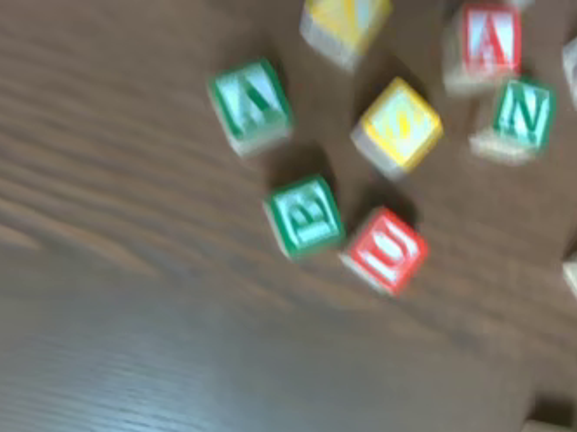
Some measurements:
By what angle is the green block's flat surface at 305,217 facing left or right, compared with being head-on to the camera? Right by 6°
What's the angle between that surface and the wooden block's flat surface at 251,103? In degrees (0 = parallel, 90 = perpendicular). 2°
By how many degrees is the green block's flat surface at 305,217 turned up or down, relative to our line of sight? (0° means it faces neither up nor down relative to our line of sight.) Up by 2°
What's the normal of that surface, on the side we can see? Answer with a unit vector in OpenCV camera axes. x=0.07, y=-0.04, z=-1.00
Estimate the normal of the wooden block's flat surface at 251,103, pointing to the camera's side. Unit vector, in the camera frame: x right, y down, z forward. x=0.10, y=-0.03, z=-0.99
